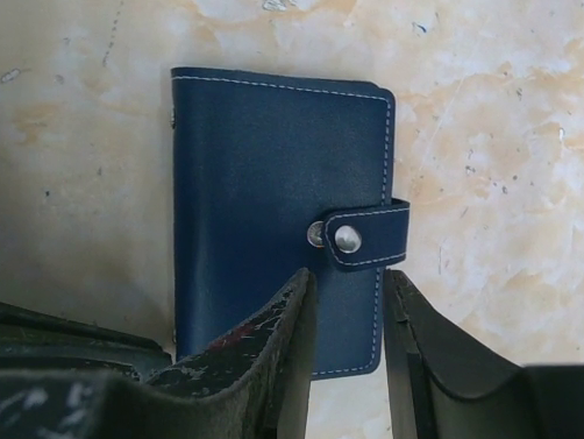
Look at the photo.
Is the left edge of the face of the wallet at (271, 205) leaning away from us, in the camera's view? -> no
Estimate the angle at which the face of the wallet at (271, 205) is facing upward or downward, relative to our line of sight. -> 7 deg downward
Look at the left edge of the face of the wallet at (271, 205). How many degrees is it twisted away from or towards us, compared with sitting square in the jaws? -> 18 deg towards us
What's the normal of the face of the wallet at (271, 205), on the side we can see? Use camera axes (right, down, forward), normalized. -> x=0.18, y=0.14, z=-0.97
